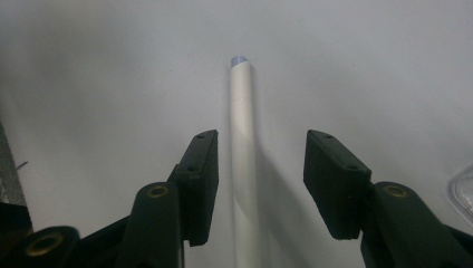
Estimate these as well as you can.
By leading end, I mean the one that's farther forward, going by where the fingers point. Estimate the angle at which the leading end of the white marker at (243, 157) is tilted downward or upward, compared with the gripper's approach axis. upward by 55 deg
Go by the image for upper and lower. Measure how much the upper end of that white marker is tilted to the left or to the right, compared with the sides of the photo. to the left by 2 deg
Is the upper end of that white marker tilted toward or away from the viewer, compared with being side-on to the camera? away from the viewer
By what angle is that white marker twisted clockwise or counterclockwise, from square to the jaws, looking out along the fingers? counterclockwise by 2 deg
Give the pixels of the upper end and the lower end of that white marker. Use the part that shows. (240, 56) and (247, 267)
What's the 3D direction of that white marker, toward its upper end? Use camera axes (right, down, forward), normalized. x=-0.03, y=-0.96, z=0.28
